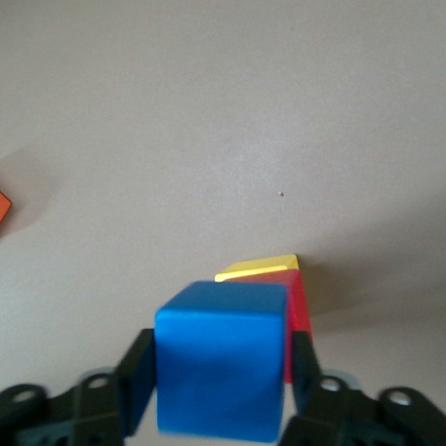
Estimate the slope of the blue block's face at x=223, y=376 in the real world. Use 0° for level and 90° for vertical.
8°
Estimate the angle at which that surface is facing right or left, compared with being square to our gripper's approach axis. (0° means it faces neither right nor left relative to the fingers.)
6° left
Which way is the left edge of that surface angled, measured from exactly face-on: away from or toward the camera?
away
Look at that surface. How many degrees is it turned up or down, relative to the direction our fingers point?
5° up
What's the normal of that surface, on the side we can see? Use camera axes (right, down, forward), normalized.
x=-0.17, y=0.06, z=-0.98
